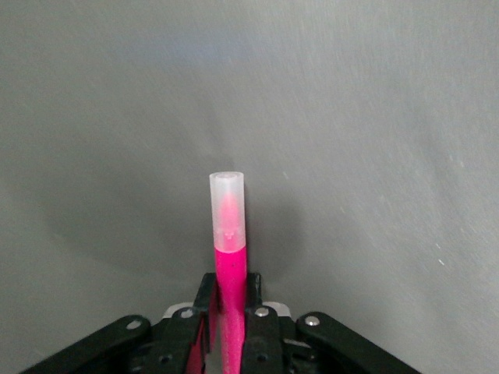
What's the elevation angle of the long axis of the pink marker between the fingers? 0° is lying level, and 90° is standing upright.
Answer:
1 degree
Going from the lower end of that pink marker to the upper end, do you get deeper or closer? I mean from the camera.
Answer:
closer
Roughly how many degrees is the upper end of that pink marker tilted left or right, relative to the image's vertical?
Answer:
left by 2 degrees
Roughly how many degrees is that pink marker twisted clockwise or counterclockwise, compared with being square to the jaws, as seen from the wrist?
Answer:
0 degrees
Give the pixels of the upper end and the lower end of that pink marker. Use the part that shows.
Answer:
(228, 172) and (234, 373)
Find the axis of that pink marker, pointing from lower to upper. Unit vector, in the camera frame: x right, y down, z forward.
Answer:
[-0.02, -0.99, -0.17]
